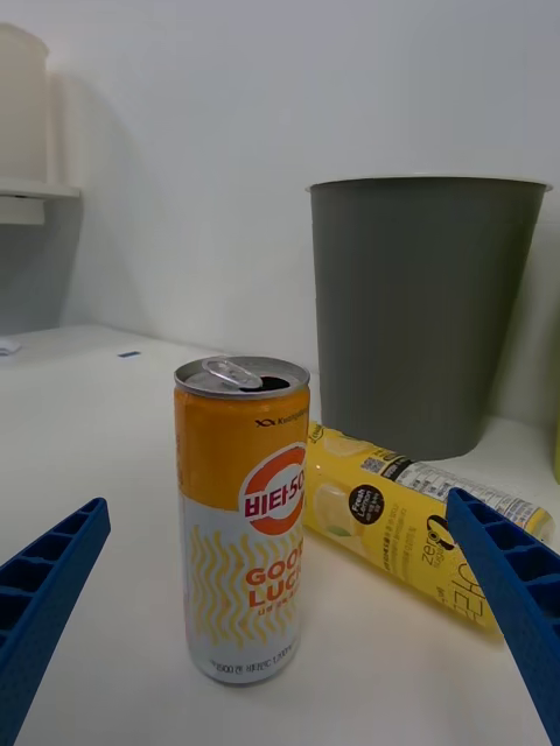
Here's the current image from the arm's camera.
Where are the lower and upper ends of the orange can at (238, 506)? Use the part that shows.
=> (239, 683) and (237, 357)
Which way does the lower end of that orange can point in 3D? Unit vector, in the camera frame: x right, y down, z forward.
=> x=-0.02, y=0.95, z=0.30
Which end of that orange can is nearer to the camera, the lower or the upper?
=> Upper
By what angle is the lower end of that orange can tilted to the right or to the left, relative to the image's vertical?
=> 0 degrees
